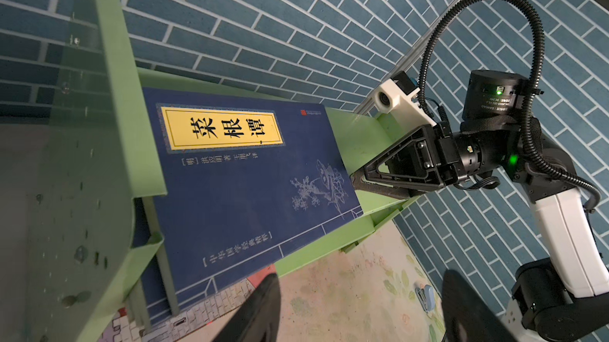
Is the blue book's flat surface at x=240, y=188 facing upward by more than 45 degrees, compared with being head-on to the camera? No
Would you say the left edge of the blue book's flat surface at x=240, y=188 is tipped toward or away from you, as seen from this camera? Toward me
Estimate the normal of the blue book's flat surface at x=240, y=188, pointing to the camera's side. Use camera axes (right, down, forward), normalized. [0.61, -0.38, -0.70]
